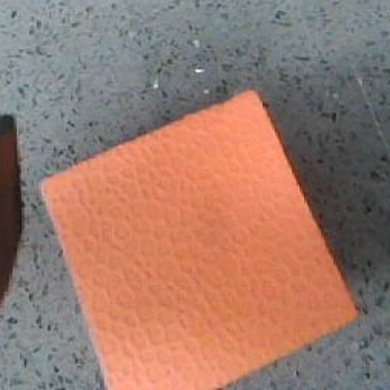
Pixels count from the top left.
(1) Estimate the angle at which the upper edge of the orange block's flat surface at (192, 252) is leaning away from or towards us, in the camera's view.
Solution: 4° away
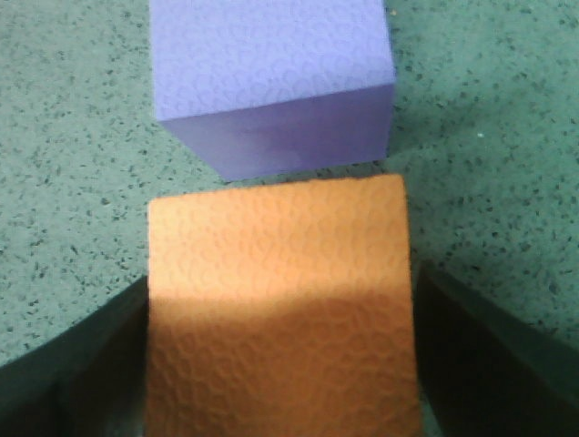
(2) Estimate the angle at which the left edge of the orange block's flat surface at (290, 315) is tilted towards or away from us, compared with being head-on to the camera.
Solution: 2° away
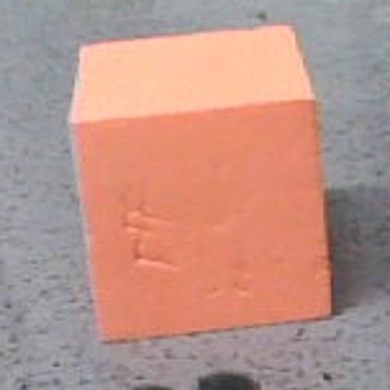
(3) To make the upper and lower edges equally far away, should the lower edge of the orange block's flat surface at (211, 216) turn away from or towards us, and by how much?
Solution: turn it 26° towards us
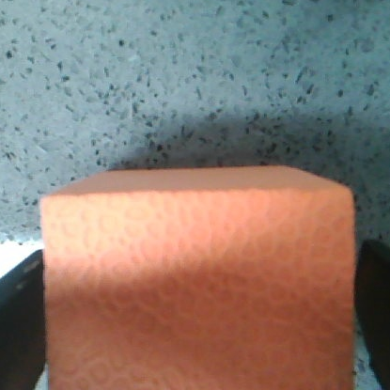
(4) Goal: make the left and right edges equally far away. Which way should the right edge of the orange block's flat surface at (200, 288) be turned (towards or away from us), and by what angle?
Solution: turn it 2° towards us
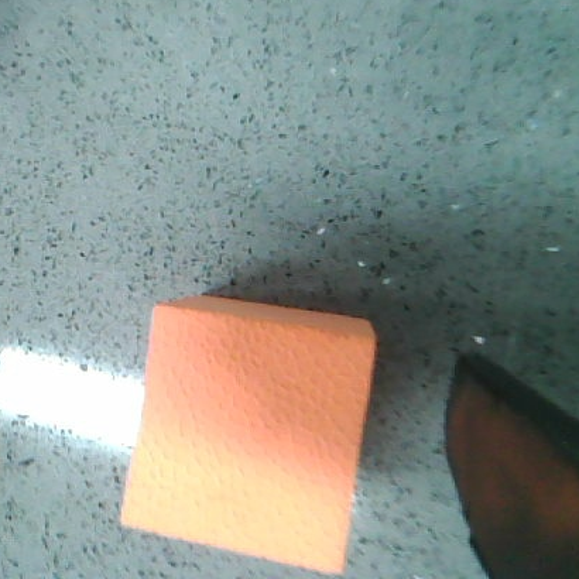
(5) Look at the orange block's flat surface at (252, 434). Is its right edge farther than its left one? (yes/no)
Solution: no
